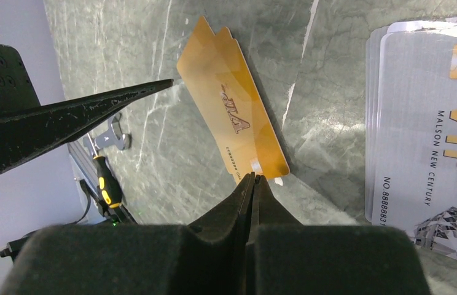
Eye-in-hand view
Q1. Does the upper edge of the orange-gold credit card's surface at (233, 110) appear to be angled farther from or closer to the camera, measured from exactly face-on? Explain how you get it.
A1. Normal (right, down, forward): x=-0.77, y=0.28, z=-0.57
Result: closer

